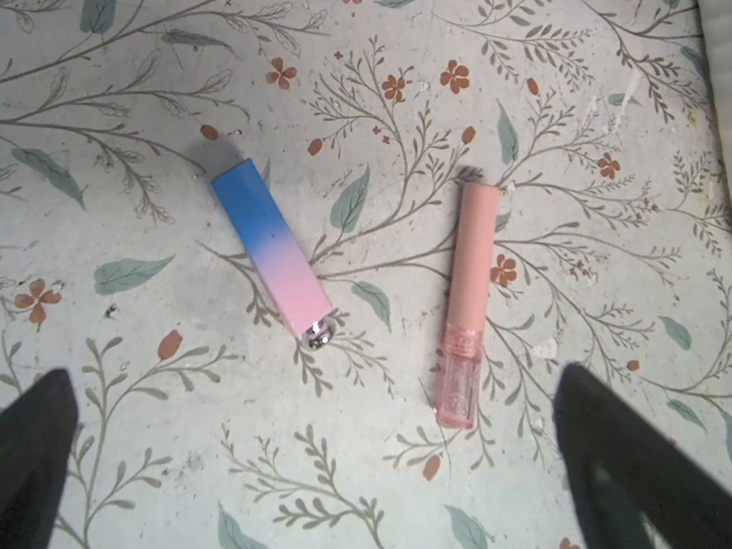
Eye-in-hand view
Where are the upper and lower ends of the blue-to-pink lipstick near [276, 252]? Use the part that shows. [230, 168] and [325, 341]
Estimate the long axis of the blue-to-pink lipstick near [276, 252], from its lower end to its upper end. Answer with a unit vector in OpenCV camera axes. x=-0.48, y=-0.82, z=-0.32
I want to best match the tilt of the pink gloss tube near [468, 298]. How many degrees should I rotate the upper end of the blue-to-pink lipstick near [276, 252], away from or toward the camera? Turn it away from the camera by 2°
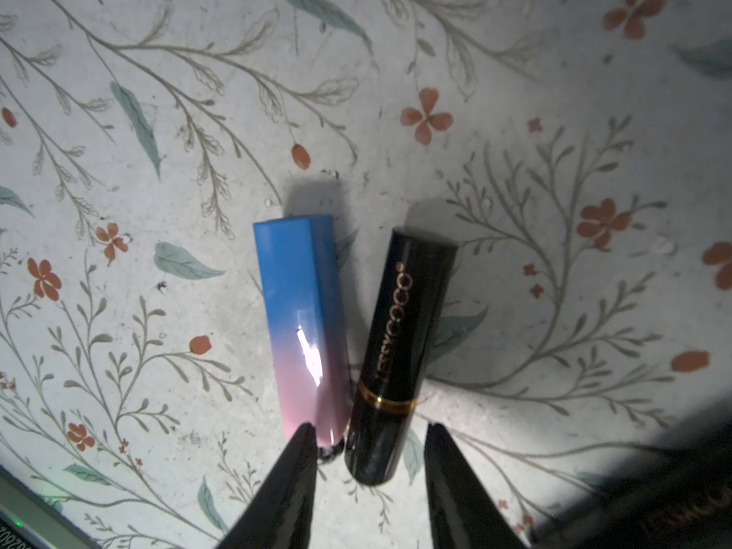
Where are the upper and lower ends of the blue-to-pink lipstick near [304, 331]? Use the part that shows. [285, 217] and [325, 456]
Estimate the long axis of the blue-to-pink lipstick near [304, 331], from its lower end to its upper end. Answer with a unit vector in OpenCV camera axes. x=-0.13, y=-0.97, z=-0.23
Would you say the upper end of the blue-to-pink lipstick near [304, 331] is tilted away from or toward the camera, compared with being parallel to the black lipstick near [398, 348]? Away
